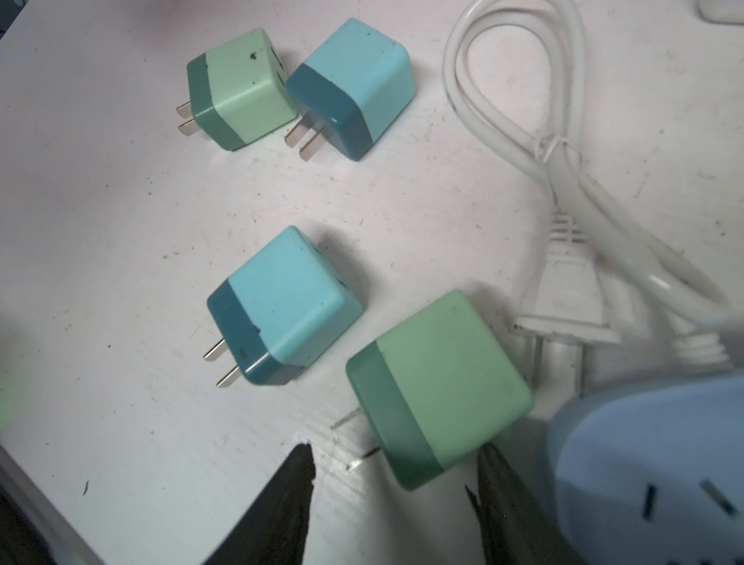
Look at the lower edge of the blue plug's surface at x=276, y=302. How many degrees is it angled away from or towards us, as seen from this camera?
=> Towards us by 15 degrees
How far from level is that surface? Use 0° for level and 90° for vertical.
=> 4 degrees
